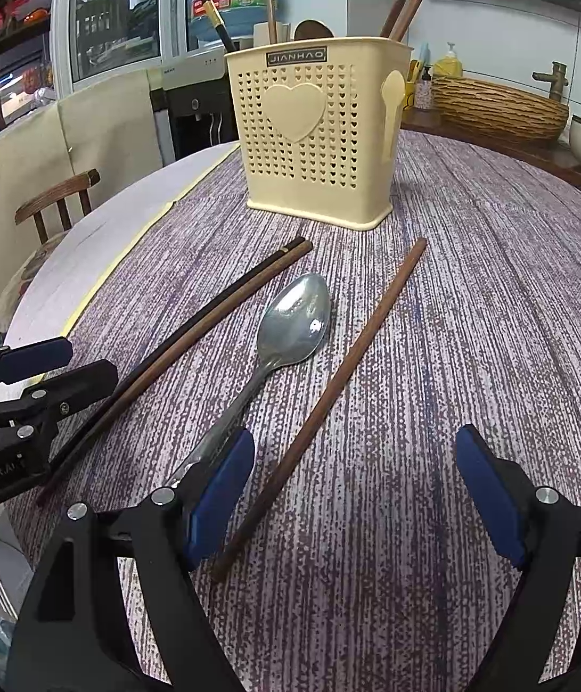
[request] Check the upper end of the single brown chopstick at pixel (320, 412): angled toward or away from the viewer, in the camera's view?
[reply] away
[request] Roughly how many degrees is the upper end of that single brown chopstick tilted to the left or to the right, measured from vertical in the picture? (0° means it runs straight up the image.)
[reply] right by 32°
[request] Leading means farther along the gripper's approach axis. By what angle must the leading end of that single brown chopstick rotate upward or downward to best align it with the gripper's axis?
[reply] turn it down by 34°
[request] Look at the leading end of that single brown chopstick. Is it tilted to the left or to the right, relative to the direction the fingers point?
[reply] right
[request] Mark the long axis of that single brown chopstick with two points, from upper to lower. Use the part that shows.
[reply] (426, 238) and (213, 582)
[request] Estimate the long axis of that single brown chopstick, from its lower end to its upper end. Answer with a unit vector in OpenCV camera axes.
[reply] [0.54, -0.68, 0.50]
